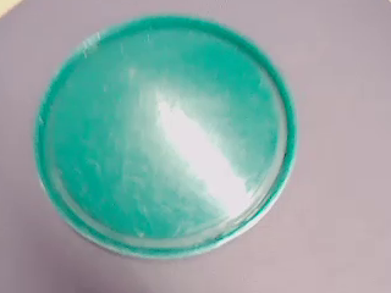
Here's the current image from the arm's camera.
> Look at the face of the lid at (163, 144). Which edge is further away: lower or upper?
Upper.
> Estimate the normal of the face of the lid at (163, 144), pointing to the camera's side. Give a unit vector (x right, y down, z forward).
[0.07, -0.22, -0.97]
